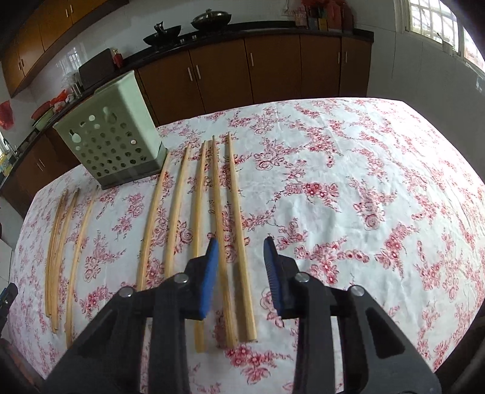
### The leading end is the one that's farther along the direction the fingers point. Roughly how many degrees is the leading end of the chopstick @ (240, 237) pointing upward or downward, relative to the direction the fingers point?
36 deg upward.

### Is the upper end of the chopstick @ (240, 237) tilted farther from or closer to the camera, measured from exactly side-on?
Farther from the camera.

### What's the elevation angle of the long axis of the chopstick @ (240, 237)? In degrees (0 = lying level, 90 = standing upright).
0 deg.

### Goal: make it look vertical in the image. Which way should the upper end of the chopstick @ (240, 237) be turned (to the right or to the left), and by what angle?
Turn it 6 deg to the right.

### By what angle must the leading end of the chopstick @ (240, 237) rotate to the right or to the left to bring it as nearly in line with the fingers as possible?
Turn it 7 deg to the right.

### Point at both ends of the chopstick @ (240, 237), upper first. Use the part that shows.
(229, 133) and (252, 340)

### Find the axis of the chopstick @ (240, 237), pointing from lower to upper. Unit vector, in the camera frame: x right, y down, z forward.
[-0.10, -0.77, 0.63]

